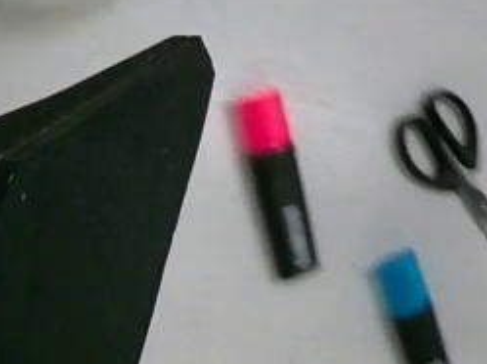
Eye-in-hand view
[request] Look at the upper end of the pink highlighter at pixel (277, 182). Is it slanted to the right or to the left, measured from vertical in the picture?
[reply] left
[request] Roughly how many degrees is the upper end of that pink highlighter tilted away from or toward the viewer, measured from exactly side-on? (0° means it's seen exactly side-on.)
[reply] toward by 7°
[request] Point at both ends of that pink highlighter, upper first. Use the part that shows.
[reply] (254, 94) and (301, 274)
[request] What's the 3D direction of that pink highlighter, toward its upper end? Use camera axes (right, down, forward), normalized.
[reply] [-0.28, -0.96, -0.11]
